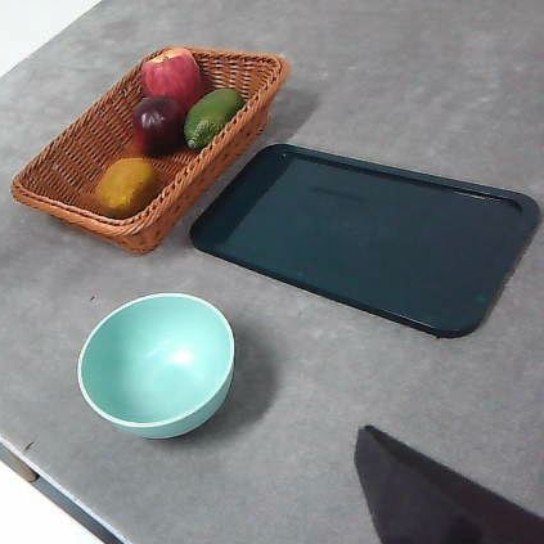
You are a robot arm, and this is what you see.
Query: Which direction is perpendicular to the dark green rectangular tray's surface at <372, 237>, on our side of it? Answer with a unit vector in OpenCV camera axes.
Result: [-0.12, -0.67, -0.73]
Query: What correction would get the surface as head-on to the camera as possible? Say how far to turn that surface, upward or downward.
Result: Turn it downward by 46 deg.
